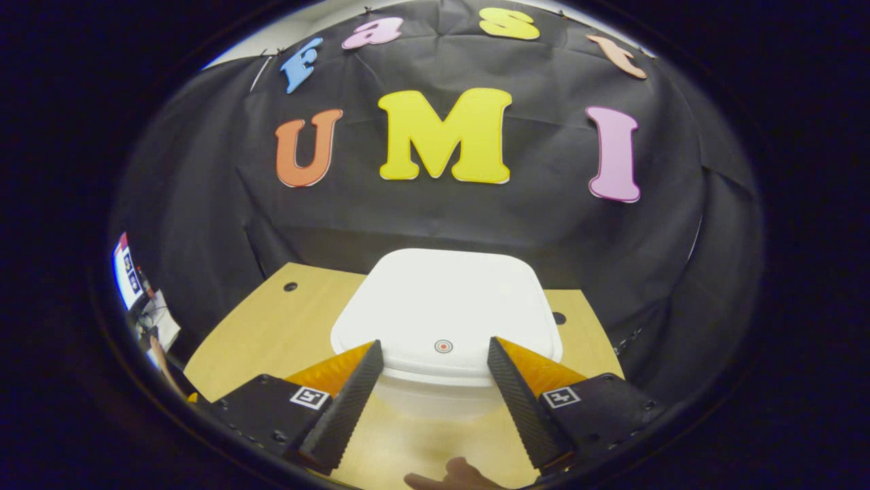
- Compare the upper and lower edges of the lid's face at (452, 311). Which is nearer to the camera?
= lower
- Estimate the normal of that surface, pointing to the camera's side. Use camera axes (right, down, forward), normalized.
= [0.02, -0.88, -0.48]
